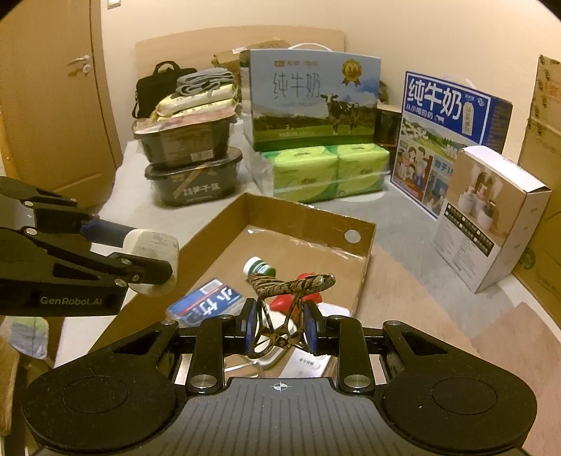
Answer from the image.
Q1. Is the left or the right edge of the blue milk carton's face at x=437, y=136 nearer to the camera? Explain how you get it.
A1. Normal (right, down, forward): (-0.95, 0.20, -0.25)
Result: The right edge

